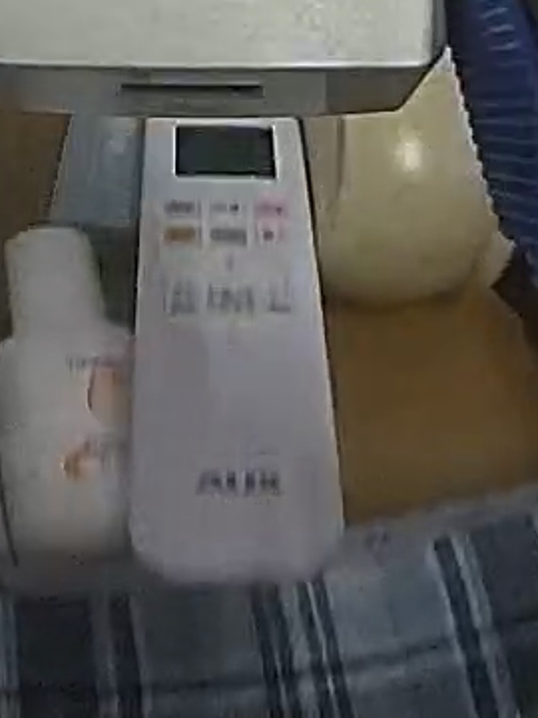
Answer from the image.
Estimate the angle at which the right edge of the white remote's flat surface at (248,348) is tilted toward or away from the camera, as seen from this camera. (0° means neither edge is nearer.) Away from the camera by 1°
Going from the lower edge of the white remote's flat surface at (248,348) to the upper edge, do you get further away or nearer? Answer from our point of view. Further away
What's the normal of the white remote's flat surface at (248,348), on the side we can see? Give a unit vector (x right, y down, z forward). [0.03, -0.57, -0.82]
